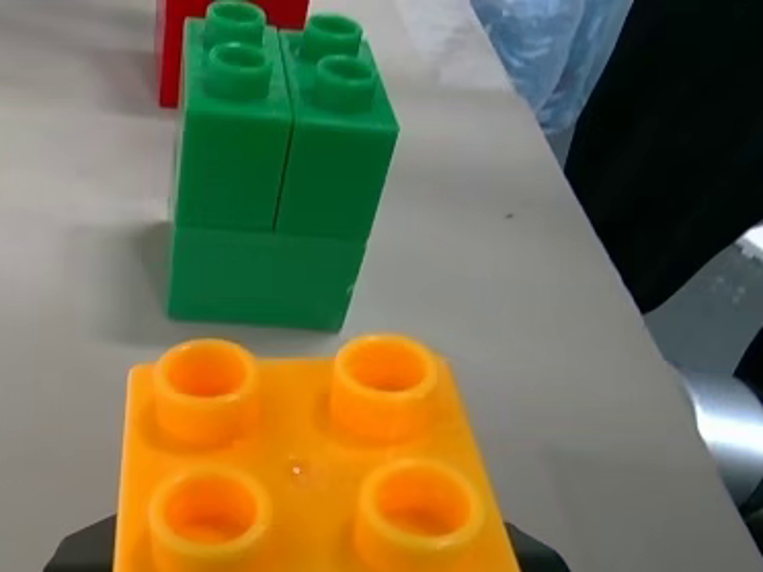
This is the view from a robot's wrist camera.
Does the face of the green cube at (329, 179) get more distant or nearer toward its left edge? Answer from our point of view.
Nearer

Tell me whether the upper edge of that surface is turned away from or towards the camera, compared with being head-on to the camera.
Towards the camera

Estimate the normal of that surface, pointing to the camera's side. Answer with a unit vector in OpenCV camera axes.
(0.17, 0.58, -0.80)

